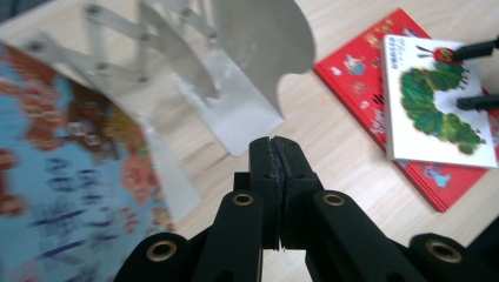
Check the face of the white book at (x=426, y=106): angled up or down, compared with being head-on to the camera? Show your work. Normal (right, down, forward): [0.05, -0.29, -0.96]
Result: up
